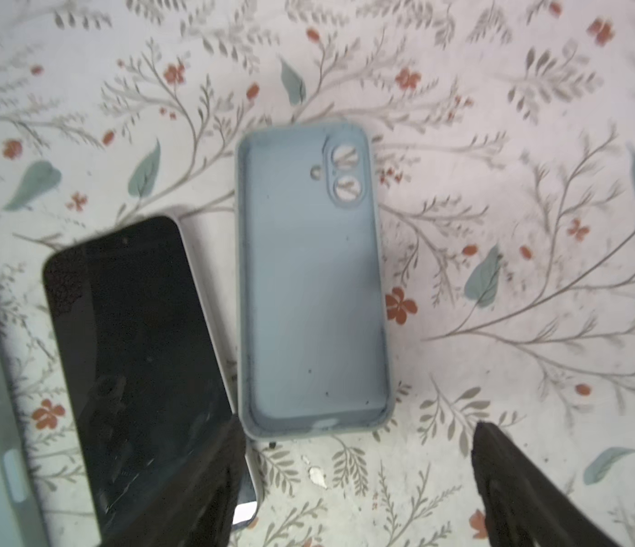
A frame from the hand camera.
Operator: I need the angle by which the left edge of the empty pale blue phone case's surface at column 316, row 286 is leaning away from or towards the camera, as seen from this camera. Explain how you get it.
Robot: Normal (right, down, forward): [-0.12, -0.14, -0.98]
Result: away from the camera by 7 degrees
